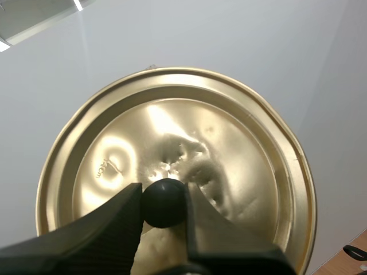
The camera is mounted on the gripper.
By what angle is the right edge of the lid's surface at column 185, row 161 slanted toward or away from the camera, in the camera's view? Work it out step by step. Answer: Normal (right, down, forward): (-0.07, -0.15, -0.99)
Result: 3° toward
